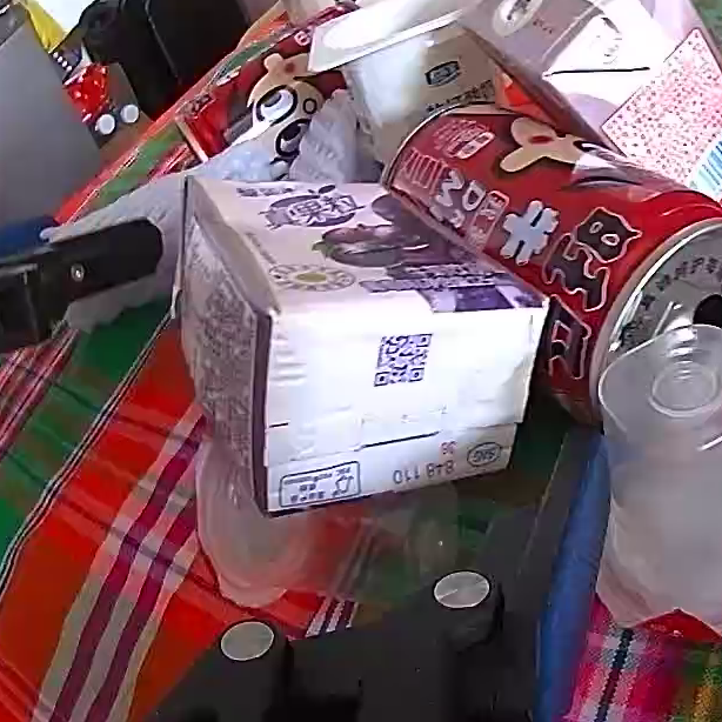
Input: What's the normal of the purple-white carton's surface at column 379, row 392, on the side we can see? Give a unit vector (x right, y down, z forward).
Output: [0.37, 0.47, -0.80]
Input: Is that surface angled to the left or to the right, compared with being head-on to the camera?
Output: Right.
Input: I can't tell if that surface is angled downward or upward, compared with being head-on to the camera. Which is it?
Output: Down.
